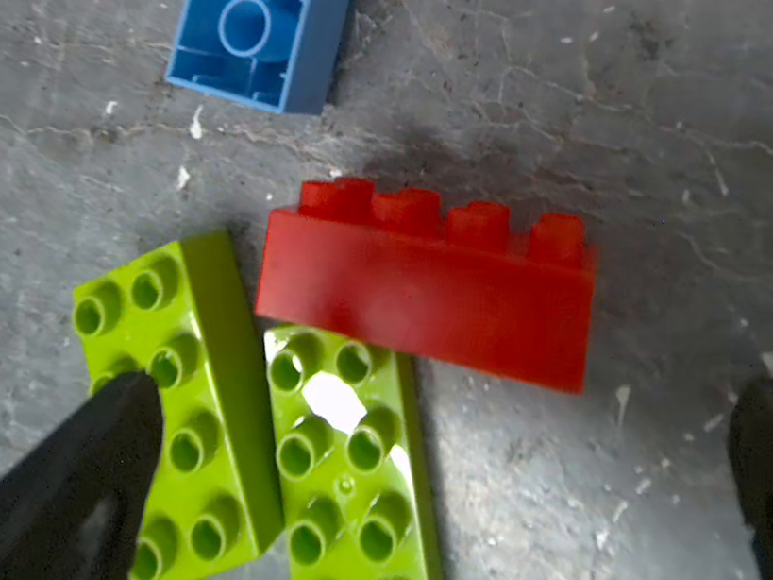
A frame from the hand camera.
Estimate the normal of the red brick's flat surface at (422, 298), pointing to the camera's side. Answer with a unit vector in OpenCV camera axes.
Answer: [-0.35, 0.22, -0.91]
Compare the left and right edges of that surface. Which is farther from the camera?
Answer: the left edge
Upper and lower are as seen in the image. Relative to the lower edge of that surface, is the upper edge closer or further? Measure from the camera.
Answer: closer
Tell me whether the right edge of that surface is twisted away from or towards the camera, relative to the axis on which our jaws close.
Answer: towards
